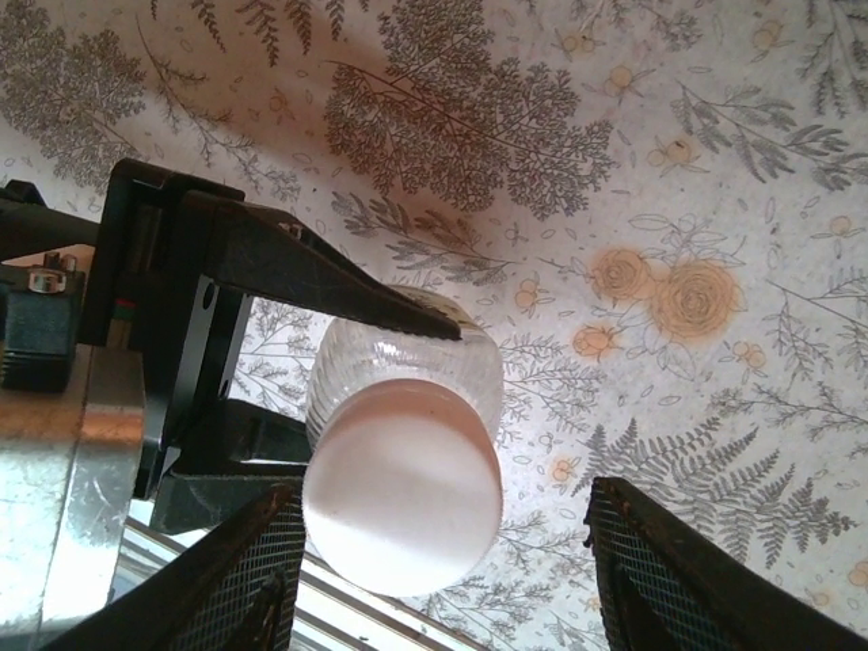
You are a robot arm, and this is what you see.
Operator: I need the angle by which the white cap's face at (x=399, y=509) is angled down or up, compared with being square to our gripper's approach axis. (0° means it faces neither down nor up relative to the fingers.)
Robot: up by 20°
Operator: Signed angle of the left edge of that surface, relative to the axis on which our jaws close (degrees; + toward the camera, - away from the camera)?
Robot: 3
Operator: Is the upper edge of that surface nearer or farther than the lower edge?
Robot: nearer
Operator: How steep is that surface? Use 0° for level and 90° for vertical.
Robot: 12°
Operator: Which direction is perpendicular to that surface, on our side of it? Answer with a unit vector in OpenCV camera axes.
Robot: x=0.04, y=0.12, z=-0.99
